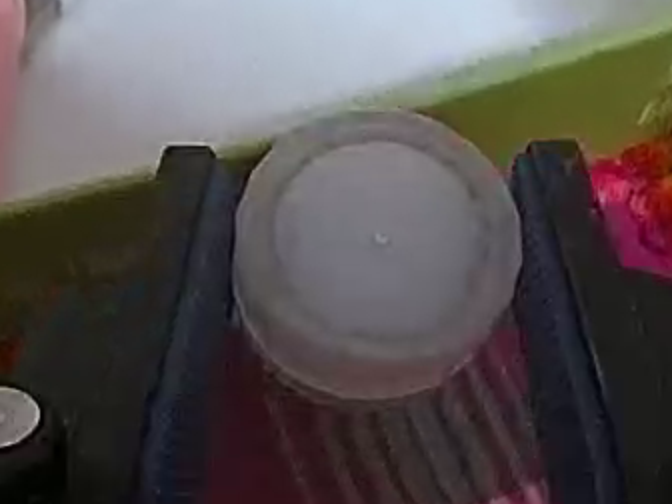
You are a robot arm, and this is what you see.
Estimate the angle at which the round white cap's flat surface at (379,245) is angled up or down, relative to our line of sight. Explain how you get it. Normal (right, down, forward): [0.06, -0.40, -0.91]
Result: 24° up
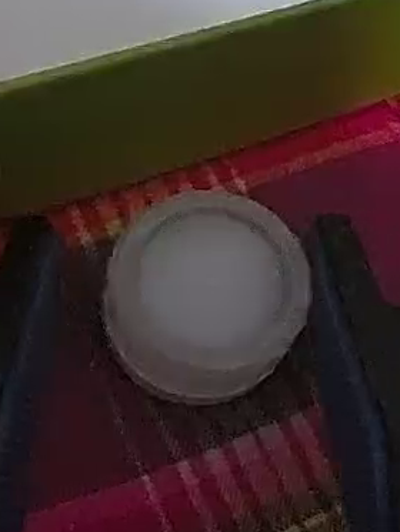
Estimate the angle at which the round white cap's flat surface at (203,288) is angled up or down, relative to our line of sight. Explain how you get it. Normal (right, down, forward): [0.13, -0.31, -0.94]
Result: 16° up
